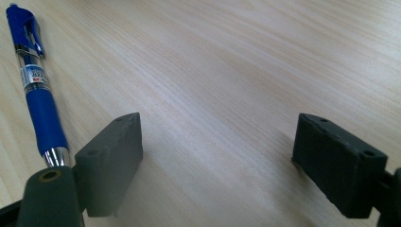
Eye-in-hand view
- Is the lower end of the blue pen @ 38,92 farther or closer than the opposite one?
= closer
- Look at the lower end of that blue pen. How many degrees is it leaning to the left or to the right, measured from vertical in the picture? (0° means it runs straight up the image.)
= 14° right
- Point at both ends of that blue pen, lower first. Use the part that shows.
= 57,168 and 15,4
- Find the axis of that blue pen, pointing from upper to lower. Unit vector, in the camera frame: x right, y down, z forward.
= [0.50, 0.77, -0.40]
